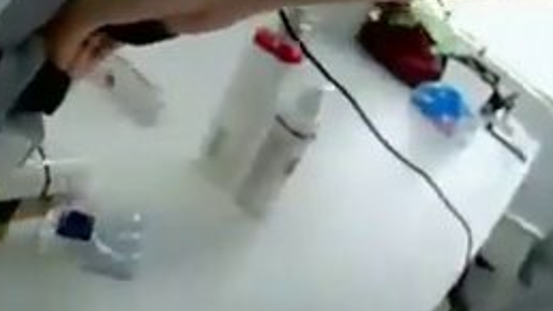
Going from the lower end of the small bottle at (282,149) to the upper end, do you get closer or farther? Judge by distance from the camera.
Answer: closer
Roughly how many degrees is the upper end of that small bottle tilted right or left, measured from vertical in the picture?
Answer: right by 30 deg
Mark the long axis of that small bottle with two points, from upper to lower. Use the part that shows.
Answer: (317,86) and (245,211)
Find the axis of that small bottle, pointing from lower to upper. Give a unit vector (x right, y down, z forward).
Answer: [0.46, -0.79, -0.40]
